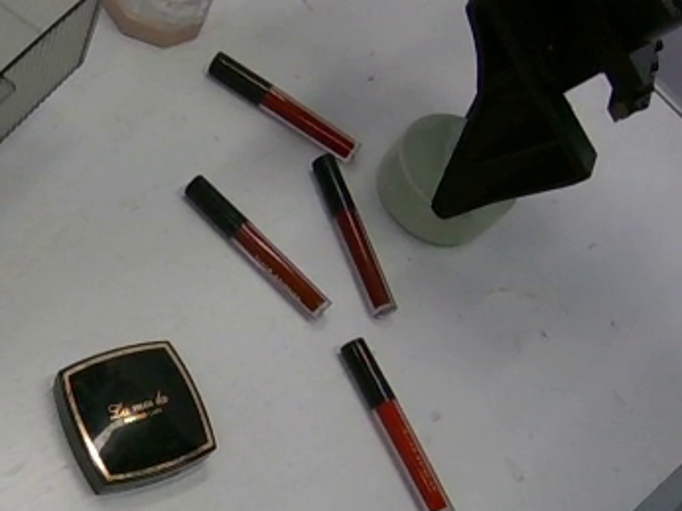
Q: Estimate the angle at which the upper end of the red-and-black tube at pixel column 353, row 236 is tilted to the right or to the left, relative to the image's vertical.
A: Left by 23°
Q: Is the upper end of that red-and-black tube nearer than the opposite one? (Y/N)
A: N
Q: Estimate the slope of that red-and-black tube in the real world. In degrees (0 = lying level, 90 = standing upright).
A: 1°
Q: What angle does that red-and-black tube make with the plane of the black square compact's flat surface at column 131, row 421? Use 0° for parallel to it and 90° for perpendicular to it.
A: 0°
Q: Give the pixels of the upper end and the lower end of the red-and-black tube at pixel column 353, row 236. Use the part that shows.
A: column 319, row 157 and column 386, row 314
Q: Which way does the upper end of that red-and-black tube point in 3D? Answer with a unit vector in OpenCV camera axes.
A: x=-0.38, y=-0.85, z=0.37
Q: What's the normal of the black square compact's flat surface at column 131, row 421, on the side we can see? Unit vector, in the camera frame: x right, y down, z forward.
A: x=0.46, y=-0.52, z=-0.72
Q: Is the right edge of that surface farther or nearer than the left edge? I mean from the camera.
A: Farther
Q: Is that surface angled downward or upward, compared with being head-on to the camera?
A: Up
